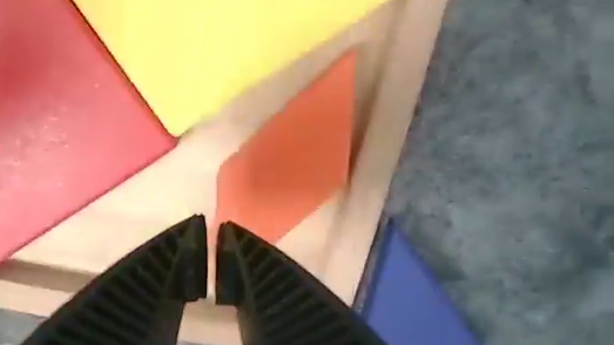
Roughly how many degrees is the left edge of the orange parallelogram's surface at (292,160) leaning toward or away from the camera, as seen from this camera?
1 degree away.
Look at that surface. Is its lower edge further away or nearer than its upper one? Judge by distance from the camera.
Further away.
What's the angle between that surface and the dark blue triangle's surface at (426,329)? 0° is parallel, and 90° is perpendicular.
4 degrees.
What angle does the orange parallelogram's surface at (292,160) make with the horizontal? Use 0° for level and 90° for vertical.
4 degrees.
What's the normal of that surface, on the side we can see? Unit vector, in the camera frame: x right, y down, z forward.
[0.00, 0.33, -0.95]
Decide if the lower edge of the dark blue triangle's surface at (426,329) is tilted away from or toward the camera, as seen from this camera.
Away.
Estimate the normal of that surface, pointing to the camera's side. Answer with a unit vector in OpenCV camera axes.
[0.06, 0.37, -0.93]
